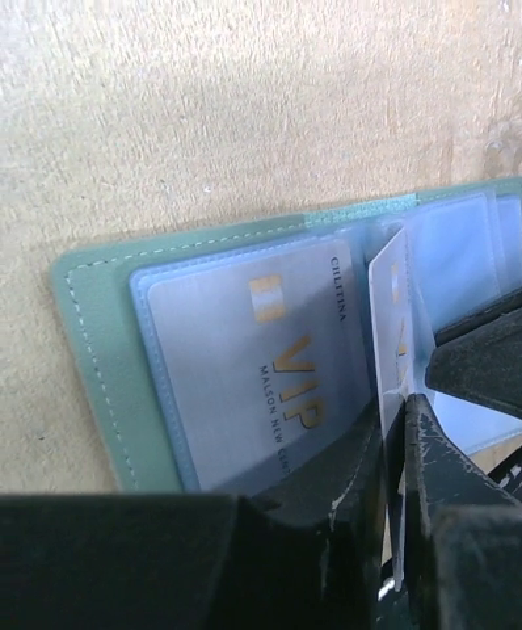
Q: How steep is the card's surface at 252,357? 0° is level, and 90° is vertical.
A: 2 deg.
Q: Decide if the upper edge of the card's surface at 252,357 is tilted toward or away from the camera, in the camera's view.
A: Toward the camera.
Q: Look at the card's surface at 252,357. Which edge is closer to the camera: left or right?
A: The left edge.
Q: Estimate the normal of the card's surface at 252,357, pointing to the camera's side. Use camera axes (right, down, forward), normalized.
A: (0.45, 0.14, -0.88)
